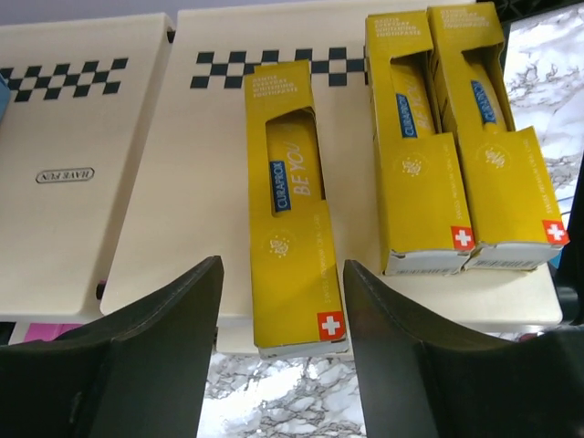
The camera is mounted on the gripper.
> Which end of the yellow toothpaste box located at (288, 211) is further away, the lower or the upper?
upper
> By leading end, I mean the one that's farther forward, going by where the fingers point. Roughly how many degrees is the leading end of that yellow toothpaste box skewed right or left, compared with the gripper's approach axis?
5° left
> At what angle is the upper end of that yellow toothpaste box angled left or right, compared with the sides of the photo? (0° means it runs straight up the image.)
5° left
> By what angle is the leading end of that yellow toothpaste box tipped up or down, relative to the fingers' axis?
11° up
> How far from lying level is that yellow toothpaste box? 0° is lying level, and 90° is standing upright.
3°
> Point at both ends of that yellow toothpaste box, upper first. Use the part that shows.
(276, 62) and (300, 355)
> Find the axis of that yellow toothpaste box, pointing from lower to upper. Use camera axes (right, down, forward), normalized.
[-0.08, -0.87, 0.49]
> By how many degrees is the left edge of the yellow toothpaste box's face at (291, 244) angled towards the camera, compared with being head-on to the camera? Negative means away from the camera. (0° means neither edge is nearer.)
-5
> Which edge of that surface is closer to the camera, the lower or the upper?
lower
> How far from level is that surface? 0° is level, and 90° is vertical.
2°
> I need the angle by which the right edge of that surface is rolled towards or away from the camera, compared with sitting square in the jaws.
4° towards
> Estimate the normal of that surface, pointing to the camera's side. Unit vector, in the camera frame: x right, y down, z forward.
[-0.08, -0.46, -0.89]
